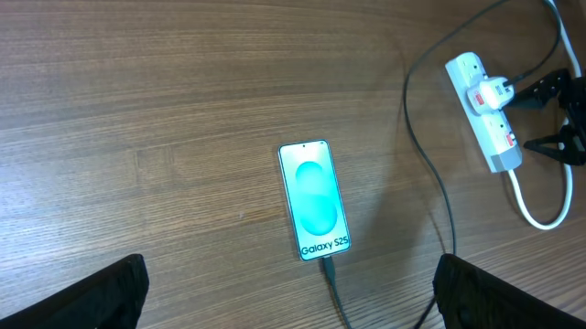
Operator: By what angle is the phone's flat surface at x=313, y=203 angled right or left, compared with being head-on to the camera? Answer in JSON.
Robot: {"direction": "right", "degrees": 20}
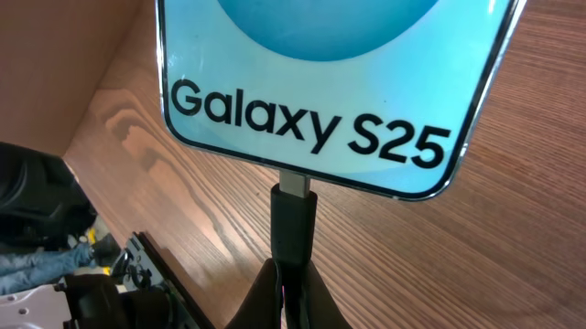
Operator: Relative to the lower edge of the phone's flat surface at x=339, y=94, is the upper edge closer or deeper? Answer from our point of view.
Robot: closer
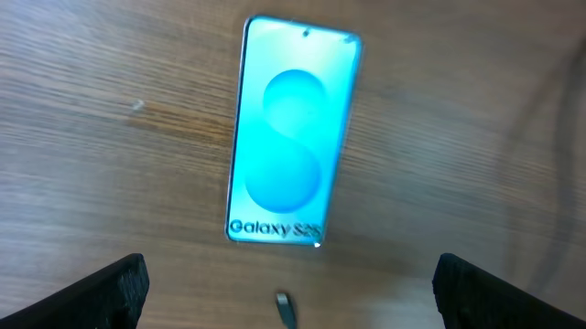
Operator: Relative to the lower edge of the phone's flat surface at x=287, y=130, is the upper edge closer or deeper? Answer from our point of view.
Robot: closer
